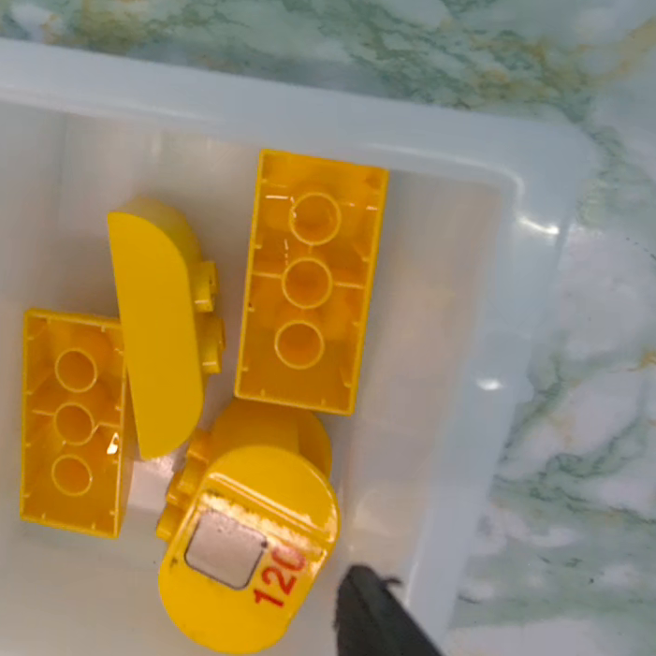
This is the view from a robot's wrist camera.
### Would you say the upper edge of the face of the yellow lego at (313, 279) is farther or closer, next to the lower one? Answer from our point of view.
closer

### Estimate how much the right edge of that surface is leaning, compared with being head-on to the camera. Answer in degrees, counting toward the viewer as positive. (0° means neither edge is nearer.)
0

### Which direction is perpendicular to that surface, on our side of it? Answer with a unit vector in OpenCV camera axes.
[0.01, 0.33, -0.94]

